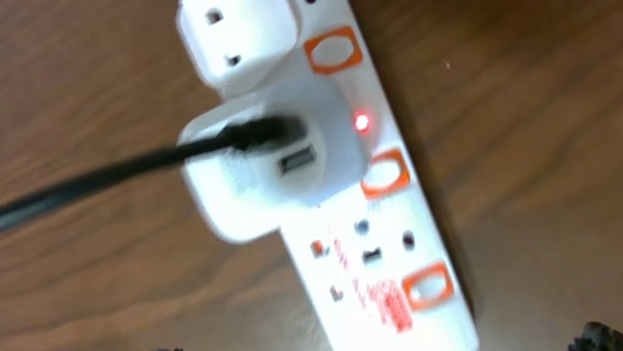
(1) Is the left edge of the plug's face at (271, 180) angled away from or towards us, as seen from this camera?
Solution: away from us
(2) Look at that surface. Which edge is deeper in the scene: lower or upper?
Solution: the lower edge
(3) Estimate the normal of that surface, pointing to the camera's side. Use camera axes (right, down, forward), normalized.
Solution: x=-0.22, y=0.20, z=-0.96
